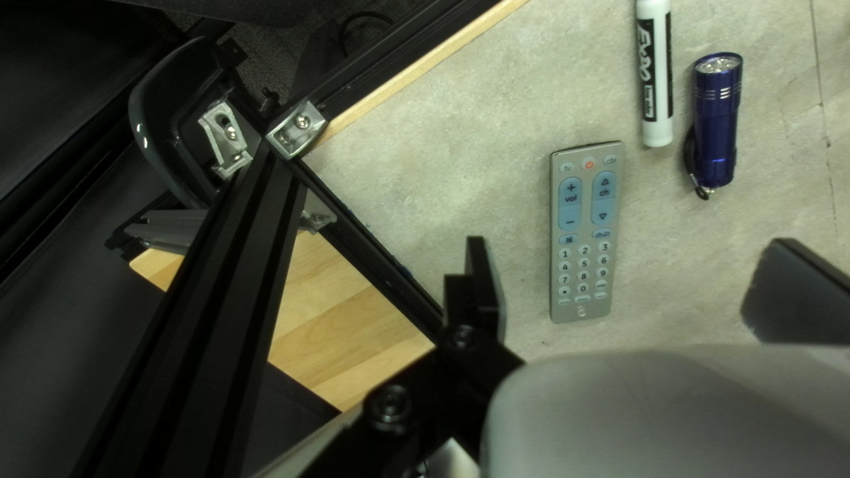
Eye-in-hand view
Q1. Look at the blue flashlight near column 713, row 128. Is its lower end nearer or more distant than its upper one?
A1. more distant

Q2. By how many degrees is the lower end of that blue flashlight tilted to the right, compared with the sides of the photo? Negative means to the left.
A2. -2

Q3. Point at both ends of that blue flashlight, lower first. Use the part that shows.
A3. column 711, row 199 and column 715, row 53

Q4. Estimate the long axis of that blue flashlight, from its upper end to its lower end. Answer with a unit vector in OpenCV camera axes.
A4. (0.34, 0.73, 0.59)

